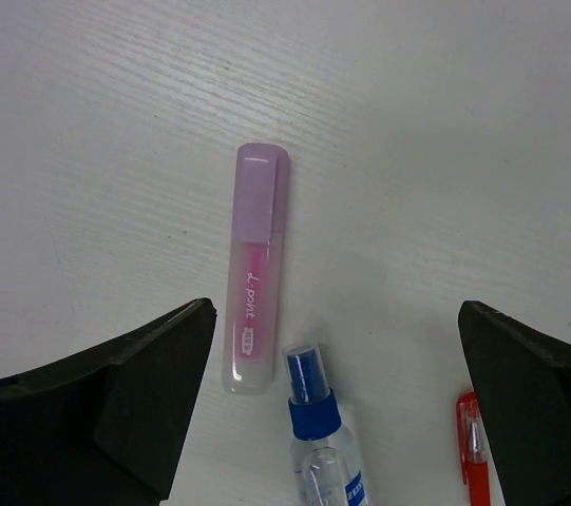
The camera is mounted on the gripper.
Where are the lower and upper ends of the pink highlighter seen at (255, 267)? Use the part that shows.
(247, 393) and (264, 144)

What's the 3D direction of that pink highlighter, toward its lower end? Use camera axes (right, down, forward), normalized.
[-0.08, 0.99, 0.12]

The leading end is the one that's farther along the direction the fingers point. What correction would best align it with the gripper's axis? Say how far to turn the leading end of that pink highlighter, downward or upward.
turn it down by 47°

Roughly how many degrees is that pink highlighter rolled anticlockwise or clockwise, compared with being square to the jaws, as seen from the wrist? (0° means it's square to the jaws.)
clockwise by 8°

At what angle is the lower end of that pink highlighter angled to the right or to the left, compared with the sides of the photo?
left by 4°

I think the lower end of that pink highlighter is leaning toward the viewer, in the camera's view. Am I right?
no

